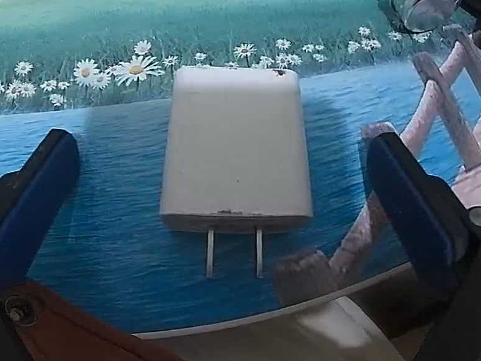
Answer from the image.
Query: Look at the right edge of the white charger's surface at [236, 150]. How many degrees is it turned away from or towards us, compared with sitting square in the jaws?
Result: 1° away from us.
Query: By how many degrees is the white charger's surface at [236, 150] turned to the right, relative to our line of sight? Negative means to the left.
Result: 4
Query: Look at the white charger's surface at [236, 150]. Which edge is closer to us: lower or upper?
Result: The lower edge.
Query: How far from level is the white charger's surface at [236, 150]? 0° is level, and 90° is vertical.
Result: 1°.
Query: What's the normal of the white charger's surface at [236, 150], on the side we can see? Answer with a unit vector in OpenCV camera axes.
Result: [0.07, -0.29, -0.95]
